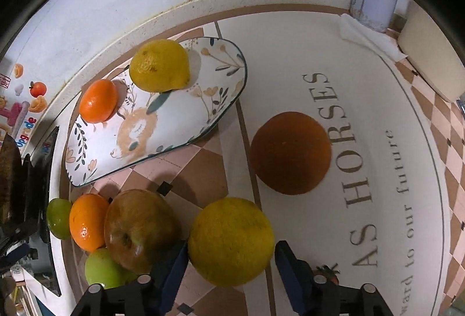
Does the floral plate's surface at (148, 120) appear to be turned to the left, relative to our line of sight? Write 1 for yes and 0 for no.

1

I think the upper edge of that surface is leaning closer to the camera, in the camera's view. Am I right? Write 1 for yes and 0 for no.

0

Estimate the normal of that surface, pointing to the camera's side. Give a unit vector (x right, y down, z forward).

[-0.21, -0.32, -0.92]

